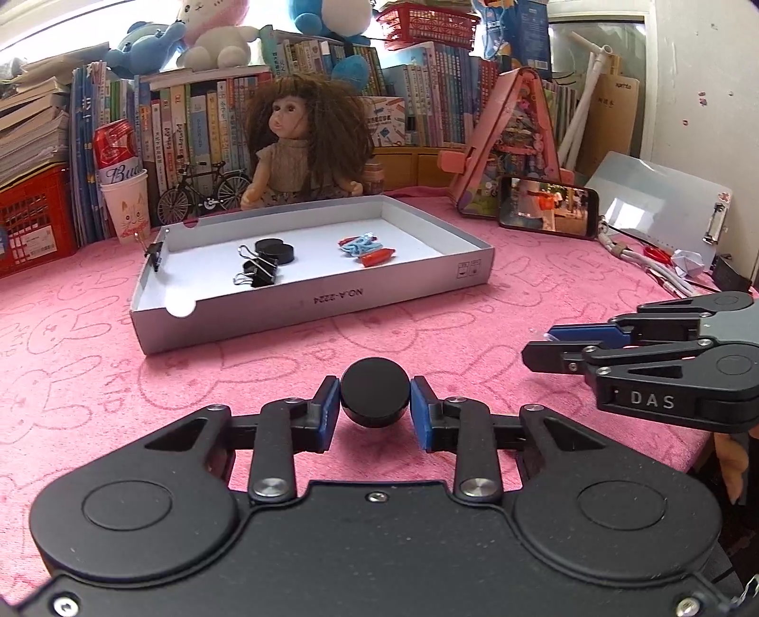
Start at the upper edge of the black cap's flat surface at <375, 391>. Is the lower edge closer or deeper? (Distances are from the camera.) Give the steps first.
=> Normal (right, down, forward): (0.04, -0.58, -0.81)
Result: closer
